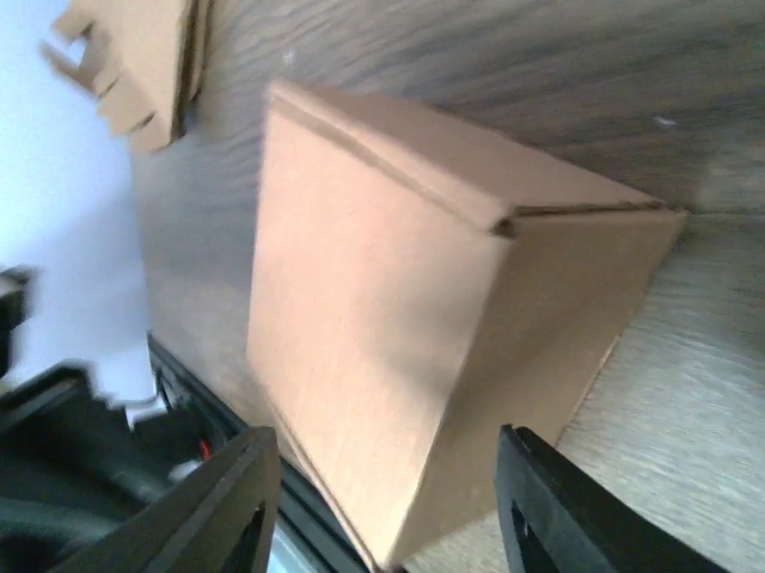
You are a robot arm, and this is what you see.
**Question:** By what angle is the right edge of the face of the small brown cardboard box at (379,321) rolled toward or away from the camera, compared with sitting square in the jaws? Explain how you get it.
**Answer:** Normal (right, down, forward): x=-0.81, y=0.13, z=-0.58
Line between the fingertips: x=1.00, y=0.00, z=-0.01
Result: 53° toward.

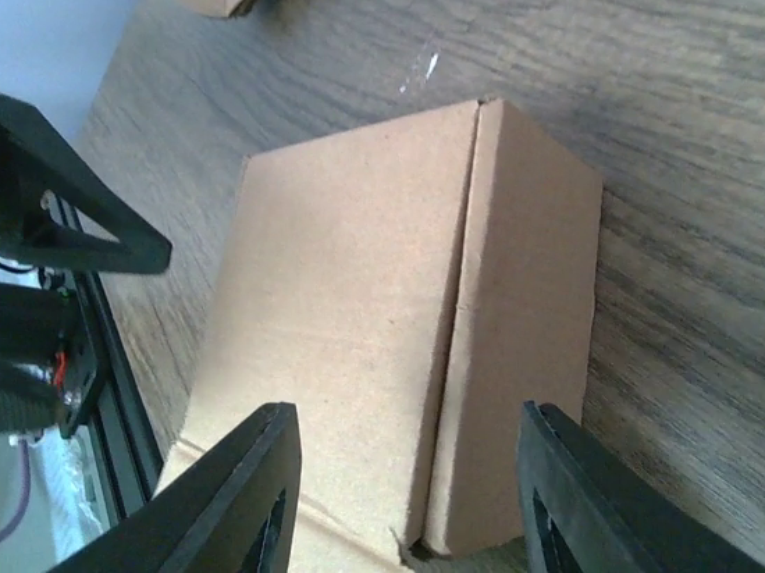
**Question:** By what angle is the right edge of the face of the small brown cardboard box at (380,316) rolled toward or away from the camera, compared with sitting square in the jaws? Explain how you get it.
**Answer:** Normal (right, down, forward): x=-0.69, y=-0.21, z=-0.69
Line between the fingertips: x=1.00, y=0.00, z=-0.04
Result: 41° toward.

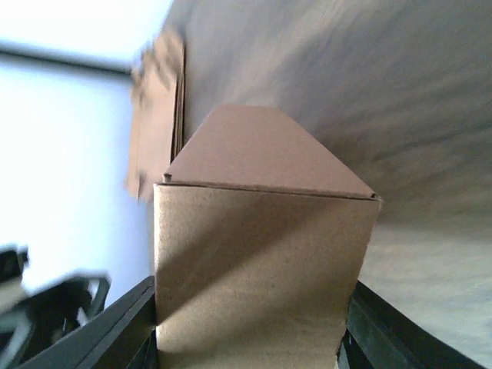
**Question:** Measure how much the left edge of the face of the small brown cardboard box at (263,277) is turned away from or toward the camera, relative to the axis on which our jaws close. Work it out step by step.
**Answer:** Normal (right, down, forward): x=0.01, y=0.35, z=-0.94
Line between the fingertips: x=1.00, y=0.00, z=-0.01
Result: 1° toward.

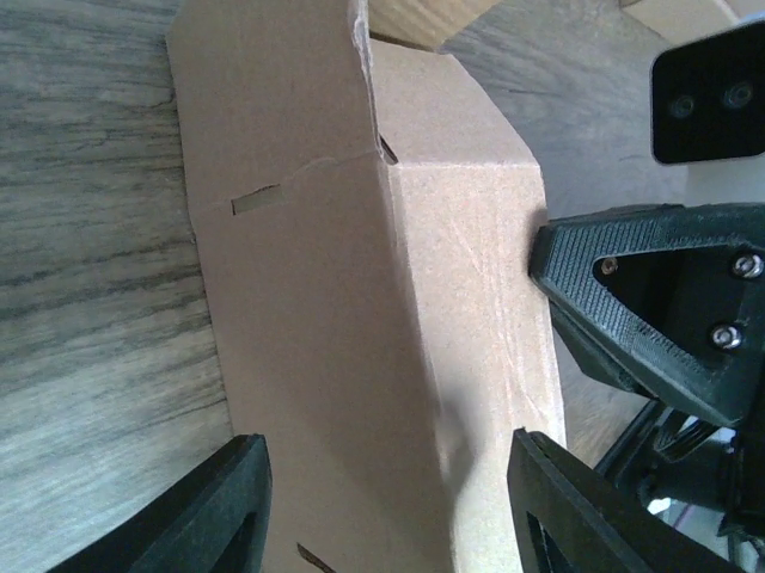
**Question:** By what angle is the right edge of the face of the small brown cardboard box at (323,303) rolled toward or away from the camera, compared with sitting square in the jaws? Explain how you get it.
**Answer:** Normal (right, down, forward): x=-0.72, y=0.18, z=-0.68
Line between the fingertips: x=1.00, y=-0.01, z=-0.02
Result: 45° toward.

